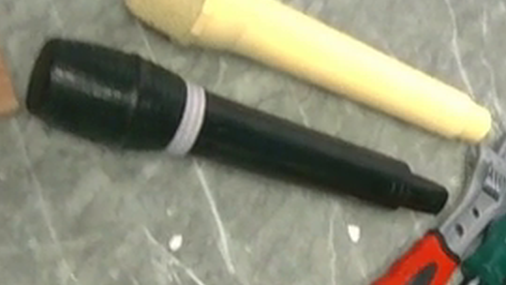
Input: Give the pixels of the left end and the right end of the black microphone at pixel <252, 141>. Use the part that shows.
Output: <30, 75> and <447, 199>
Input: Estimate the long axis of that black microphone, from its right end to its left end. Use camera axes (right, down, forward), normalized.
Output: x=-0.86, y=-0.25, z=-0.44
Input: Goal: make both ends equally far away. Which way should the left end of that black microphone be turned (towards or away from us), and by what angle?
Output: turn it 28 deg away from us
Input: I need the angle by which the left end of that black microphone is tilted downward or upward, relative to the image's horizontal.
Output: 17 deg upward
